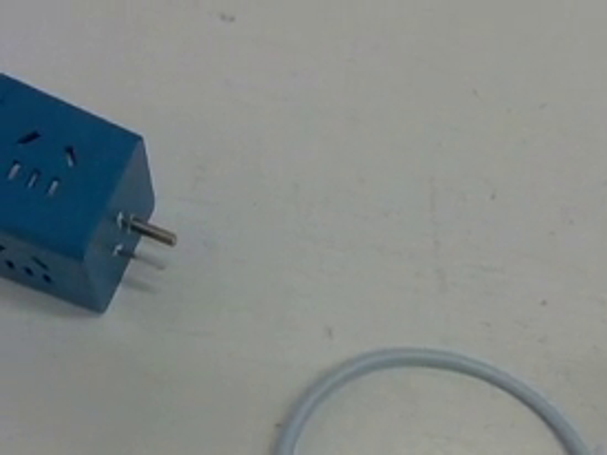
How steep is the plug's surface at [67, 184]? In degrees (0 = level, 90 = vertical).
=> 3°.
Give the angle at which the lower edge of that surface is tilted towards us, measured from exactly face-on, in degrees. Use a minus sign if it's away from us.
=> 26
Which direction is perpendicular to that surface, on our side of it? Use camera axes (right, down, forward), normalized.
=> x=0.12, y=-0.41, z=-0.90
